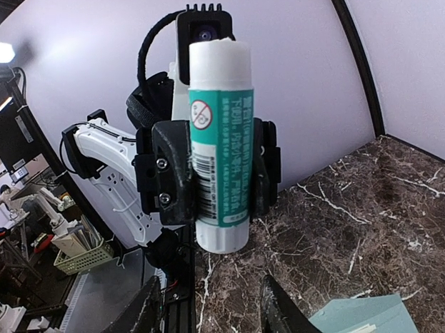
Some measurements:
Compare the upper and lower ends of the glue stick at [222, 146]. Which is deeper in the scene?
lower

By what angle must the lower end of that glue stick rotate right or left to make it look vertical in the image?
turn it left by 1 degree

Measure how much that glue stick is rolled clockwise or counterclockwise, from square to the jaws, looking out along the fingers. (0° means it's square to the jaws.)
counterclockwise by 2 degrees

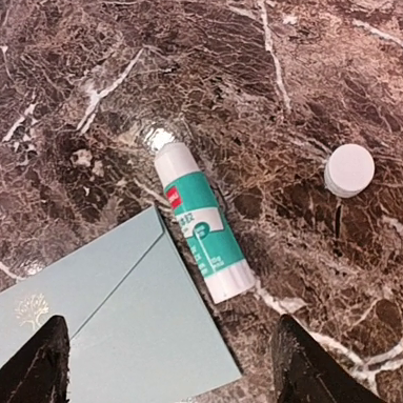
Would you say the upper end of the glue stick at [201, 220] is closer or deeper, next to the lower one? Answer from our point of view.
deeper

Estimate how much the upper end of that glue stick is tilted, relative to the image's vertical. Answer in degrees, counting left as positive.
25

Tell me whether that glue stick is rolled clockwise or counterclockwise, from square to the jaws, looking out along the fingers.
counterclockwise

